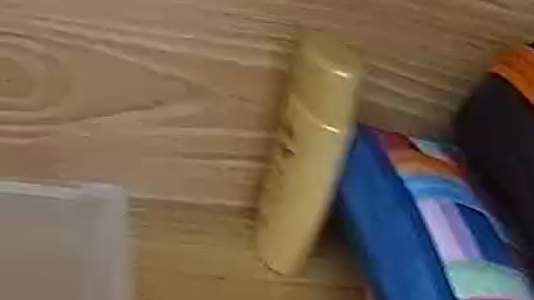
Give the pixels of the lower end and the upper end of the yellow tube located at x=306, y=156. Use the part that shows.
x=273, y=274 and x=332, y=36
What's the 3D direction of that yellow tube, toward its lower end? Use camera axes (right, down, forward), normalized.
(-0.22, 0.87, 0.44)
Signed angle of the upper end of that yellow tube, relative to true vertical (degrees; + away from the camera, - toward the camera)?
1
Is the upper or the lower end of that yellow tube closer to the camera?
the upper end
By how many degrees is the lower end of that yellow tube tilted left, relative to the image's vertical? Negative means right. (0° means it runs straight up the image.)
14
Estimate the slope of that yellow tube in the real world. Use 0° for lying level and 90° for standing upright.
88 deg
